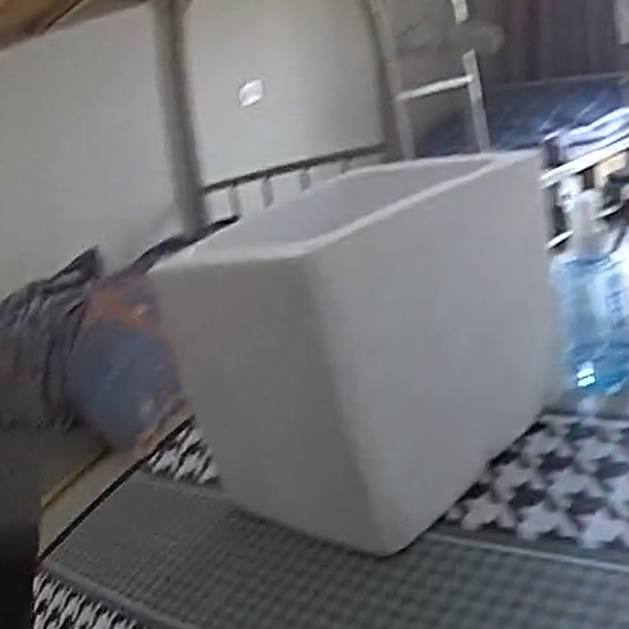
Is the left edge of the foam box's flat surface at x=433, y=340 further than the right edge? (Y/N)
N

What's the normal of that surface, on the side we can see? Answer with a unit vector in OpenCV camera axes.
x=0.61, y=0.06, z=-0.79

